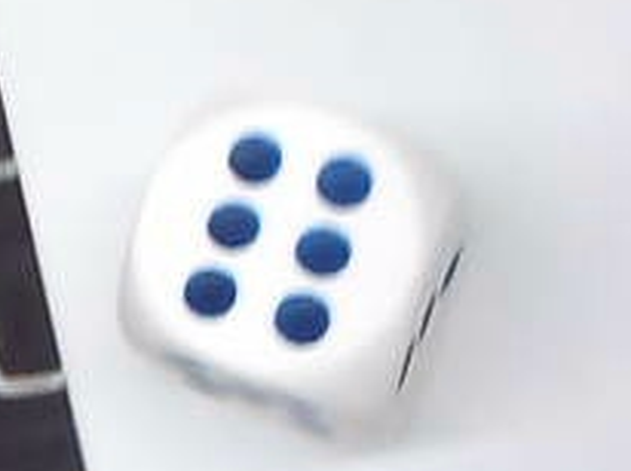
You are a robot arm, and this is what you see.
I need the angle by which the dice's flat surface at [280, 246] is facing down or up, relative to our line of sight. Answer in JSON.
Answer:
{"direction": "up", "degrees": 16}
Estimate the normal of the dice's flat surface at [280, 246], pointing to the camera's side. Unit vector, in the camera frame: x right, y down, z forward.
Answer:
x=-0.09, y=-0.28, z=-0.96
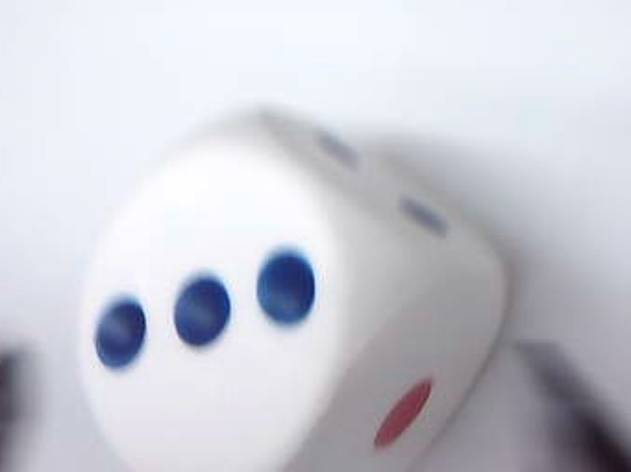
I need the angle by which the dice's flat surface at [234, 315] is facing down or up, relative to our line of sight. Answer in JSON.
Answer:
{"direction": "up", "degrees": 3}
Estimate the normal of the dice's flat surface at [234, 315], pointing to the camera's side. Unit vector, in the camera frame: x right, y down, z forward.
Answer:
x=-0.54, y=-0.11, z=-0.84
